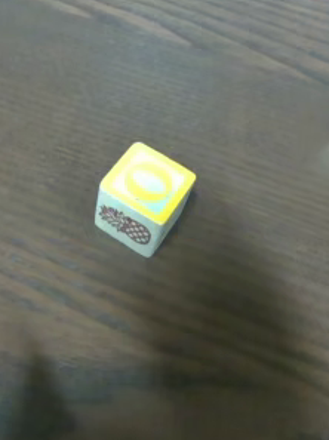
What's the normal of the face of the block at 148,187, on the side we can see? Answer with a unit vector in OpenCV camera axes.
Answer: [0.19, -0.47, -0.86]
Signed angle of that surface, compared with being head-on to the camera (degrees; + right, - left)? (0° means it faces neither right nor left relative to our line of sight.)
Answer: 11
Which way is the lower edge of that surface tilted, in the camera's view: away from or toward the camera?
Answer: toward
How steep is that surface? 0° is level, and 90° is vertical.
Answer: 2 degrees
